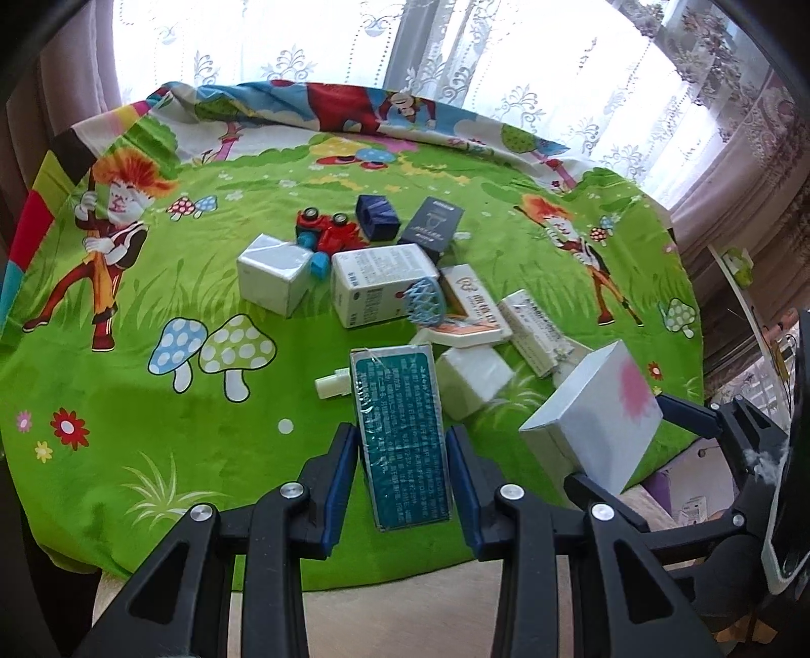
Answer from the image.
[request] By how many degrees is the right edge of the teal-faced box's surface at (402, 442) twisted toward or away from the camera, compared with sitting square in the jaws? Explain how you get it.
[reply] Normal (right, down, forward): x=0.16, y=-0.24, z=-0.96
Line between the fingertips: x=1.00, y=0.01, z=0.03
Result: 7° away.
